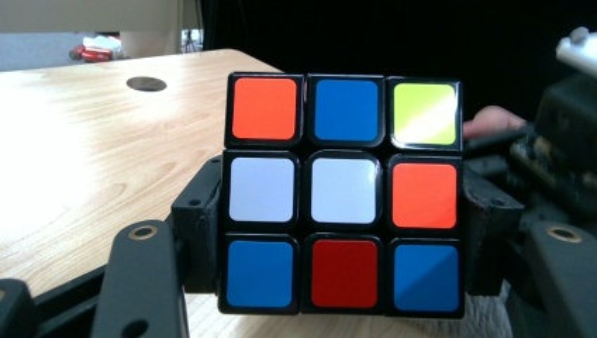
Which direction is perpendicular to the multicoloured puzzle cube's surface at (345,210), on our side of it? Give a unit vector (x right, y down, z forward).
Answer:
x=-0.03, y=-0.10, z=-0.99
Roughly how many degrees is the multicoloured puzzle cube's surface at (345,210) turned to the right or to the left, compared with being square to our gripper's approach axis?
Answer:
left by 2 degrees
